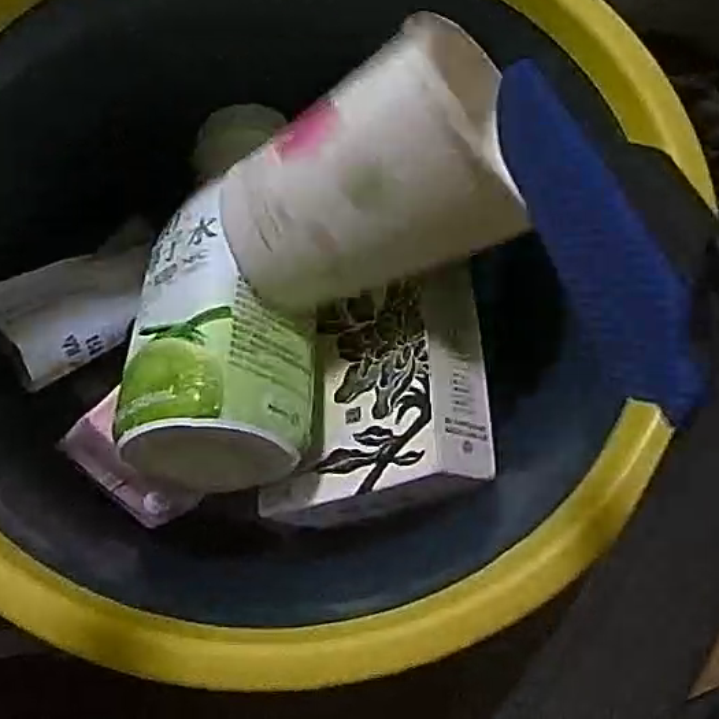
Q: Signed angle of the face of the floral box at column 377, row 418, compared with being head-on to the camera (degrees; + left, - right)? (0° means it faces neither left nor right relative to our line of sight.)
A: 34
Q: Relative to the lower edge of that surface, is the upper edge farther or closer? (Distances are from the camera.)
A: farther
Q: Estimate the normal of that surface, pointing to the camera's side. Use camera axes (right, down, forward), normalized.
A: [-0.57, -0.25, -0.78]
